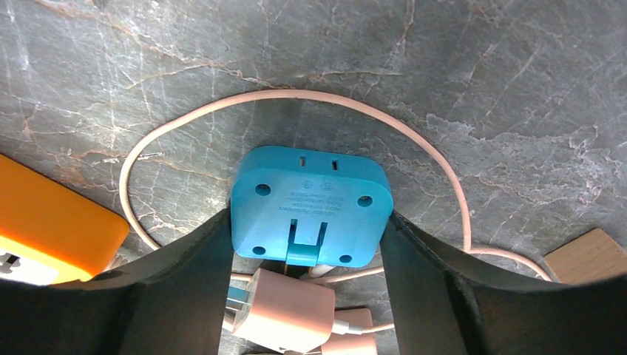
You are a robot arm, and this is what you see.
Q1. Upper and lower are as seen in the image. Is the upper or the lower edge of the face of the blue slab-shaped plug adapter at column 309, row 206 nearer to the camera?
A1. upper

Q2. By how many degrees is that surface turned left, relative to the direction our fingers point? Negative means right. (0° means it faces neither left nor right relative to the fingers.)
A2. 0

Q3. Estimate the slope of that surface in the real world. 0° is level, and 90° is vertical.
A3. 2°

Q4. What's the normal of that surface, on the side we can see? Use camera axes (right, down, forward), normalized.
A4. x=0.00, y=0.59, z=-0.81

